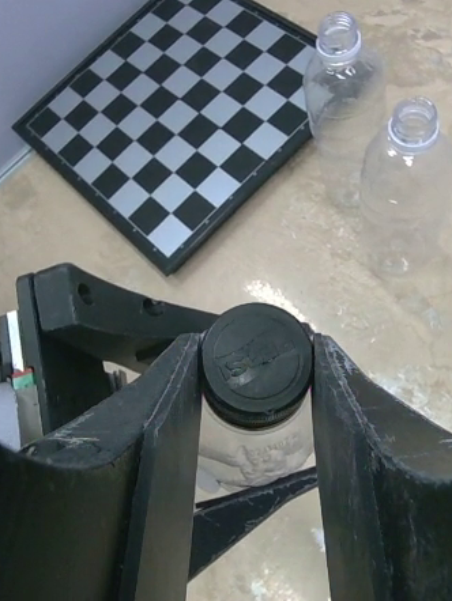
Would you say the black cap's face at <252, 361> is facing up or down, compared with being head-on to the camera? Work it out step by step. Normal (right, down, forward): [-0.03, -0.39, -0.92]
Result: up
